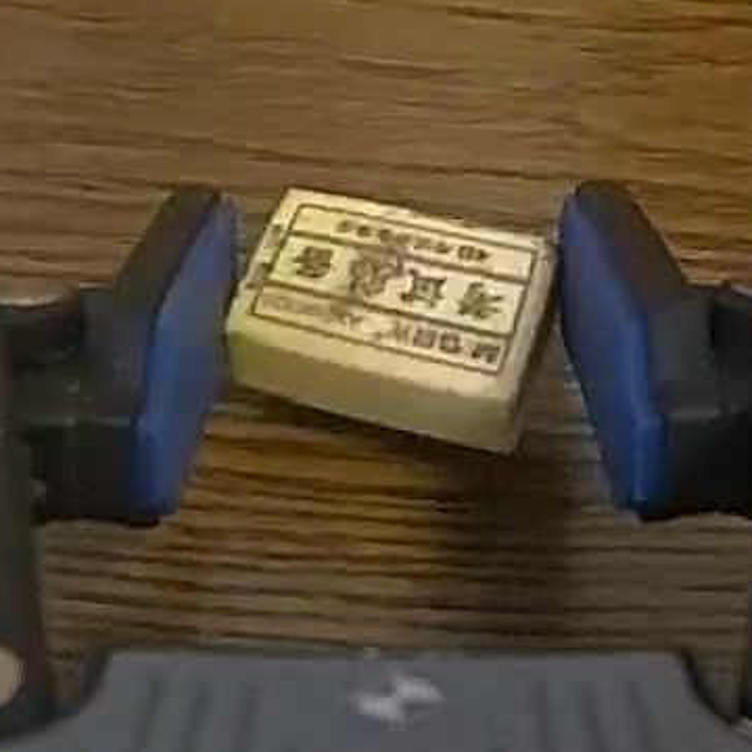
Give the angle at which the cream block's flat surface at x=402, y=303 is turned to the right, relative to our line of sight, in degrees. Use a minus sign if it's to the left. 1
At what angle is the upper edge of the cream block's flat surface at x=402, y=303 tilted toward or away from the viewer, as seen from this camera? away by 30 degrees
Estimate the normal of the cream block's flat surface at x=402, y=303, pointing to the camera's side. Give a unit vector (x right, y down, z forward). (0.00, -0.45, -0.89)
